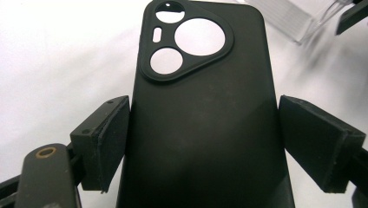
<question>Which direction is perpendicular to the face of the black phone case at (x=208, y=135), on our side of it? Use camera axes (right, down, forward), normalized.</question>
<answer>[0.00, -0.32, -0.95]</answer>
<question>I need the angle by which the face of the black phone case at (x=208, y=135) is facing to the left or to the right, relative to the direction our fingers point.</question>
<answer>0 deg.</answer>
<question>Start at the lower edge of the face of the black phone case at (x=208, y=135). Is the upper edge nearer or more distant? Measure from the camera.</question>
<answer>More distant.</answer>
